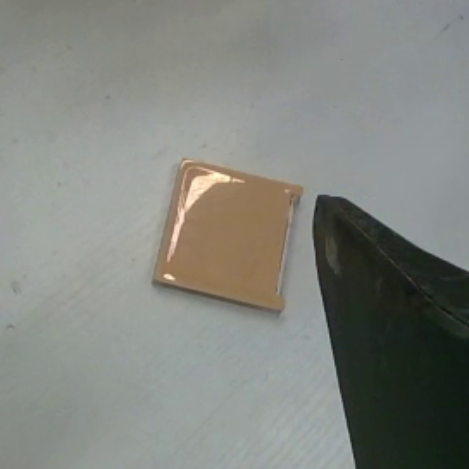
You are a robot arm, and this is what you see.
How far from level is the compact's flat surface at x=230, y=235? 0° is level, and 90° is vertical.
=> 1 degree
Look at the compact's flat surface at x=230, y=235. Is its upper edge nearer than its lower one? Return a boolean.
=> false
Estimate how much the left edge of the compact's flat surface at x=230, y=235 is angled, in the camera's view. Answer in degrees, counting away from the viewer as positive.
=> -10
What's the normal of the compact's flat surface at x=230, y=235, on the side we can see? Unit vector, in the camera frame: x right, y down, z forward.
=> (0.18, -0.25, -0.95)
